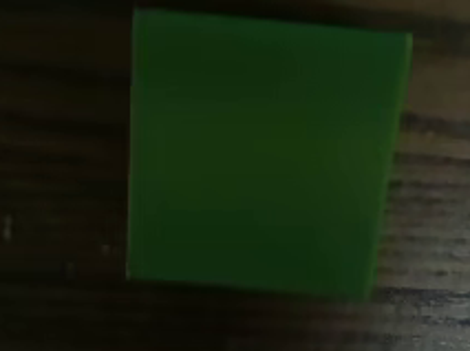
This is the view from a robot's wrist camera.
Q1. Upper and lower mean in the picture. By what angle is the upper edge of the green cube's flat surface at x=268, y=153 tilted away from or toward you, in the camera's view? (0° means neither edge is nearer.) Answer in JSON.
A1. {"direction": "toward", "degrees": 7}

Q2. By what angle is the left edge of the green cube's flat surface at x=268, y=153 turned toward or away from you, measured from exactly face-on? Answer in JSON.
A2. {"direction": "toward", "degrees": 4}

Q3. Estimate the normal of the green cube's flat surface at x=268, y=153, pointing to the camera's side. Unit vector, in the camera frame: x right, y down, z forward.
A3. (0.02, 0.15, -0.99)

